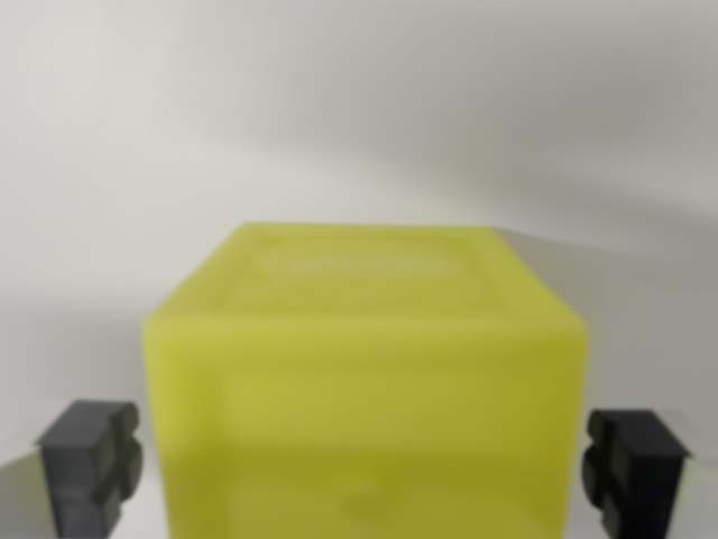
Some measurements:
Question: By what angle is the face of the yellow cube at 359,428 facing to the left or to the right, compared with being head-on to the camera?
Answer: to the left by 1 degree

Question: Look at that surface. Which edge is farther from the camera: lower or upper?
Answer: the lower edge

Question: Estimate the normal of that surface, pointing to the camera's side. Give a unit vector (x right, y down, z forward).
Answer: [-0.02, 0.27, -0.96]

